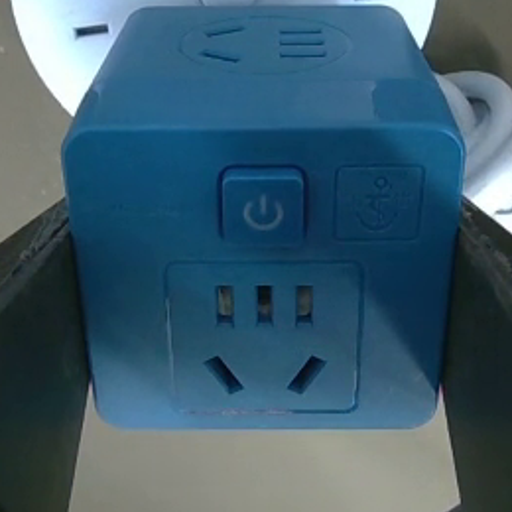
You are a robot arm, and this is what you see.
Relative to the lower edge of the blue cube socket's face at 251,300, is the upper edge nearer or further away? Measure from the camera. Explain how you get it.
Normal (right, down, forward): [-0.02, 0.52, -0.85]
Result: Nearer.

